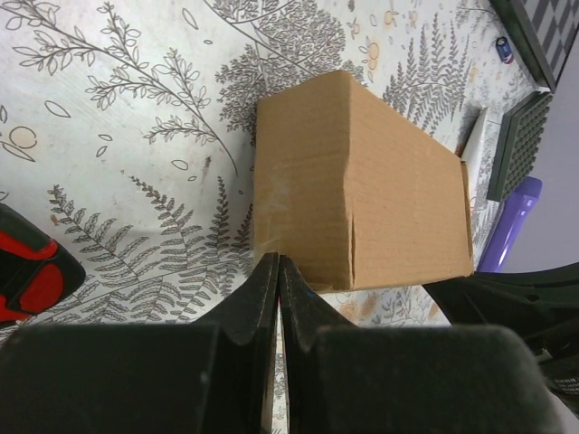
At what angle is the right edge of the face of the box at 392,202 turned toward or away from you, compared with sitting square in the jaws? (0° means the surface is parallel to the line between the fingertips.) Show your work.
Normal (right, down, forward): x=0.76, y=-0.02, z=-0.65
Line between the fingertips: x=1.00, y=0.00, z=0.02
Result: away by 49 degrees
